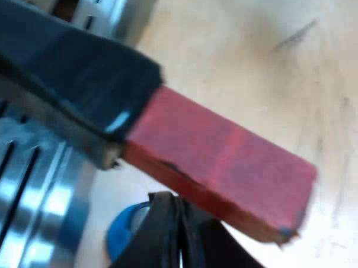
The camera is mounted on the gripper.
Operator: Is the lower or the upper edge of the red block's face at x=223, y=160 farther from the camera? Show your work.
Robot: Normal (right, down, forward): x=0.10, y=-0.48, z=-0.87
Result: the upper edge
